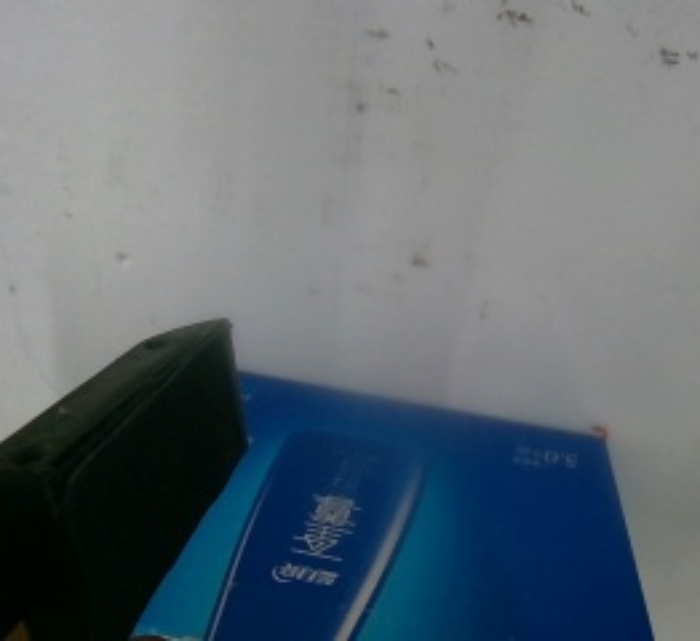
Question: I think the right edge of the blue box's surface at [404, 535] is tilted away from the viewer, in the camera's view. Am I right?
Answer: yes

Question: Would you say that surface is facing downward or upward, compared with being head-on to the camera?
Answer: up

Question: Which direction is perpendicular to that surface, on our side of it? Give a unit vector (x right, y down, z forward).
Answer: (0.10, -0.90, -0.43)

